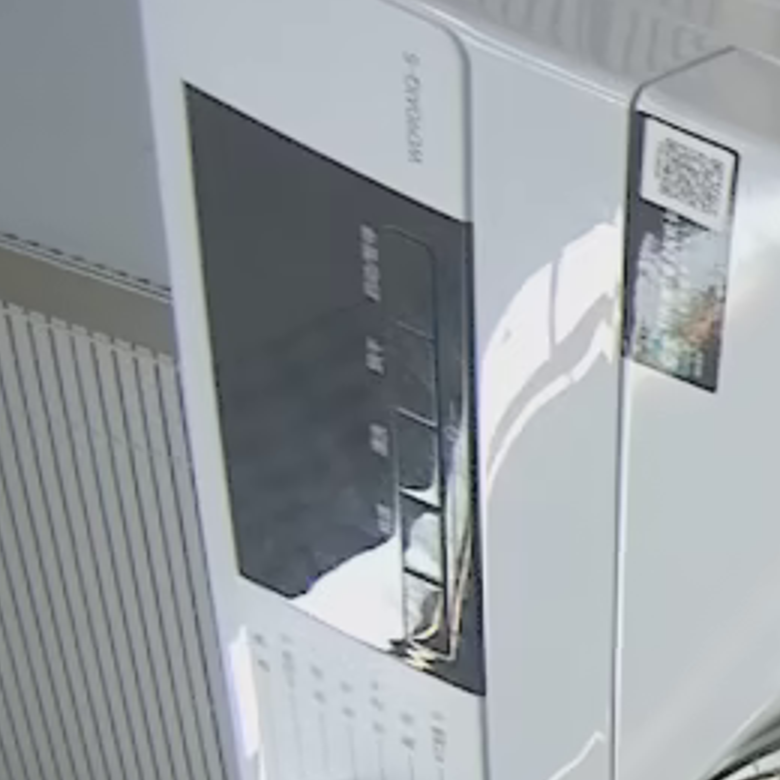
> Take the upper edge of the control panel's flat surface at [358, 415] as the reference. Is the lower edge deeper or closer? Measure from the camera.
Deeper
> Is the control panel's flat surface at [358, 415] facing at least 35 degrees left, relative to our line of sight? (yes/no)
Yes
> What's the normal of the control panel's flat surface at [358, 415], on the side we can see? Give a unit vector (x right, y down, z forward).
[-0.69, 0.30, -0.66]
